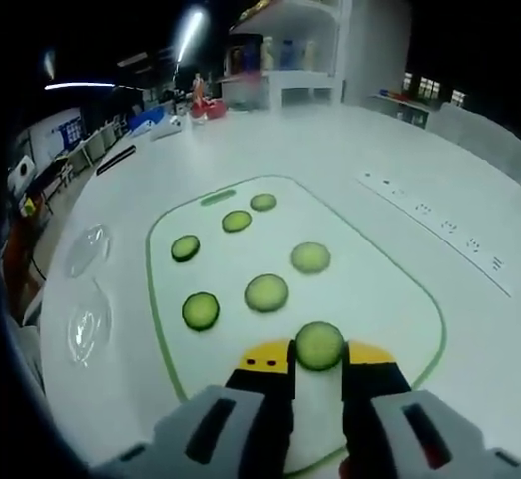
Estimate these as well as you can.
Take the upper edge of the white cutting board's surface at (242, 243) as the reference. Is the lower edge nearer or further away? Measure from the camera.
nearer

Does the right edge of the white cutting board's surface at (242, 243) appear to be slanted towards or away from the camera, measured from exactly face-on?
towards

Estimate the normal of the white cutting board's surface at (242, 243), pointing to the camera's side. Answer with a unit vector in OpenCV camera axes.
x=-0.13, y=-0.71, z=-0.70

